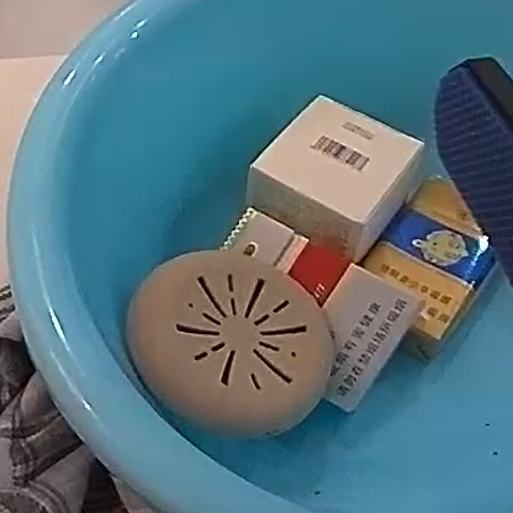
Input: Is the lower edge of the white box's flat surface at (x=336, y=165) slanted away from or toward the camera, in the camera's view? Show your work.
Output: Normal (right, down, forward): [0.12, -0.50, -0.86]
Result: Toward the camera
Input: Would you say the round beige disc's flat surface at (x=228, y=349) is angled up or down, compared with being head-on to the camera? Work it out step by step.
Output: Normal (right, down, forward): [0.44, -0.45, -0.78]
Result: Up
